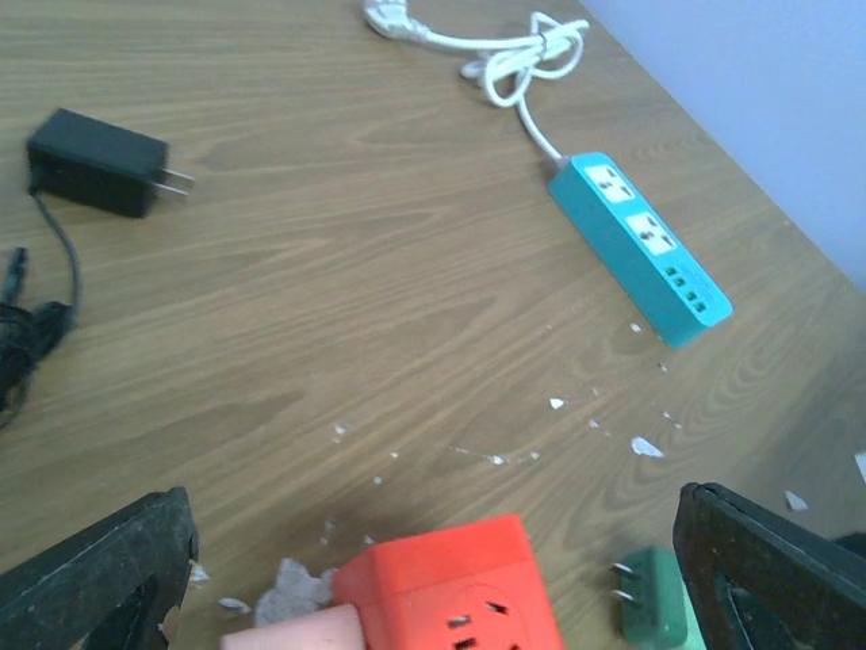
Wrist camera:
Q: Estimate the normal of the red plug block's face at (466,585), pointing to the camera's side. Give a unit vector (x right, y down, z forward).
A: (0.38, -0.55, -0.74)
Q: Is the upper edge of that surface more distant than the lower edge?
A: Yes.
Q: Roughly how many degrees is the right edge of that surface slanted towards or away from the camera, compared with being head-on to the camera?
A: 26° away.
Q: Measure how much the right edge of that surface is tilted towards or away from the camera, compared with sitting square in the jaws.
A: 23° away.
